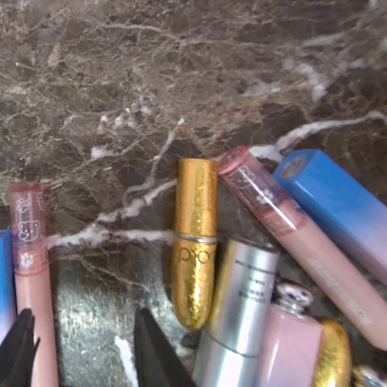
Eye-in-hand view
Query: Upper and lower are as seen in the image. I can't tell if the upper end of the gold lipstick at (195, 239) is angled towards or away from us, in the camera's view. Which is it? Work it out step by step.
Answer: Ends: upper (199, 159); lower (190, 329)
Axis, lower to upper (right, down, forward): x=0.08, y=-0.99, z=-0.08
Result: towards us
